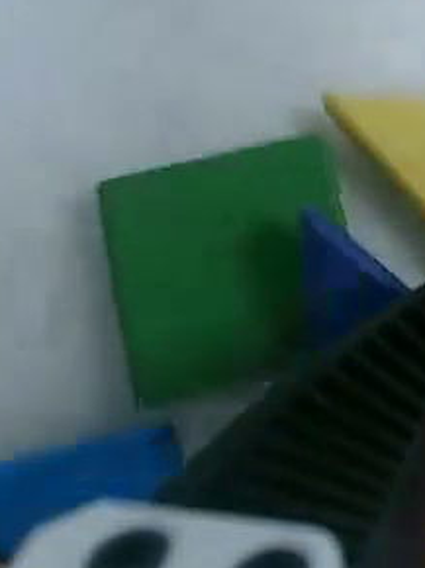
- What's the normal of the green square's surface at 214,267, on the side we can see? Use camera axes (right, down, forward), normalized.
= x=-0.16, y=-0.12, z=-0.98
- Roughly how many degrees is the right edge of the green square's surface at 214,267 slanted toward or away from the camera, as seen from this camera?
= Toward by 9°
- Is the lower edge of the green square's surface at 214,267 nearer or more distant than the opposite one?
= Nearer
